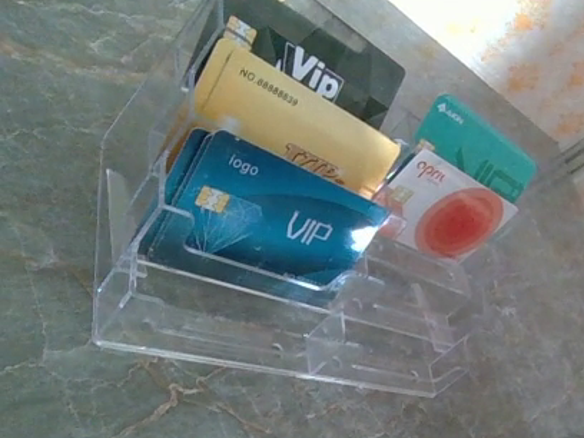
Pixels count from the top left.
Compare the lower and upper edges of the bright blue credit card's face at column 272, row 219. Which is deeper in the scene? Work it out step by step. Normal (right, down, forward): x=0.34, y=0.46, z=-0.82
Result: lower
